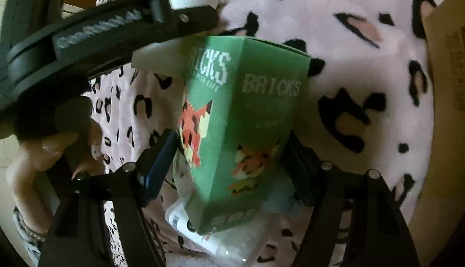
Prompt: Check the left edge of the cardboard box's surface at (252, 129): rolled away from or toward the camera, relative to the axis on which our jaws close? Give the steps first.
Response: Normal (right, down, forward): x=0.41, y=0.47, z=-0.78
Line between the fingertips: x=1.00, y=0.00, z=0.03
Result: toward

